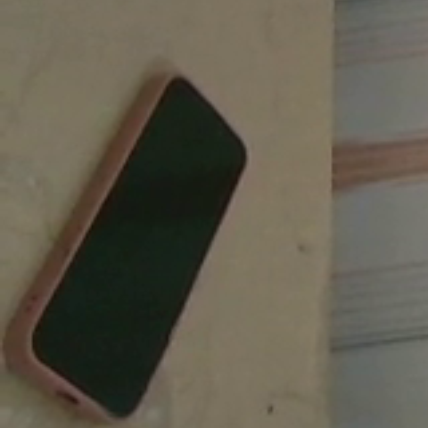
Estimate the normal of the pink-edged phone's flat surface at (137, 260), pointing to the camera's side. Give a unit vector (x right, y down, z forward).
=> [0.81, -0.08, -0.59]
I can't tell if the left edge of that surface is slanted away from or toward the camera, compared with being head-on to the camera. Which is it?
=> toward
